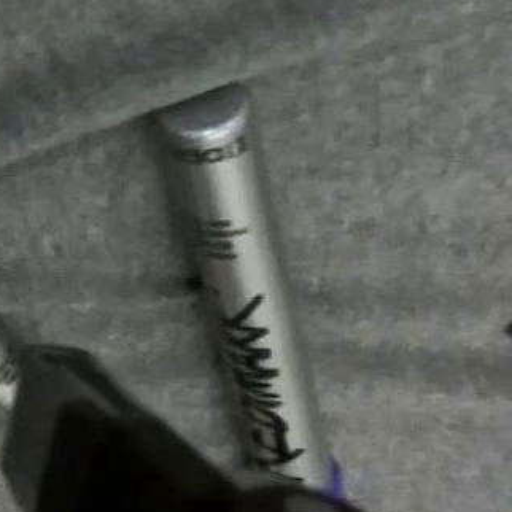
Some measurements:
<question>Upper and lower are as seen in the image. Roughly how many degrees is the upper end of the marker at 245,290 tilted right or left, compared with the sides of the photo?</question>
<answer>15 degrees left</answer>
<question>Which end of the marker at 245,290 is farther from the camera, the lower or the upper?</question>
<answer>the lower end</answer>
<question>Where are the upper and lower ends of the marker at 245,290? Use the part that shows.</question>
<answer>195,94 and 299,495</answer>
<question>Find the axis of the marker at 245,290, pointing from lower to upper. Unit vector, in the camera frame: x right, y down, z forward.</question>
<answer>(-0.14, -0.69, -0.71)</answer>
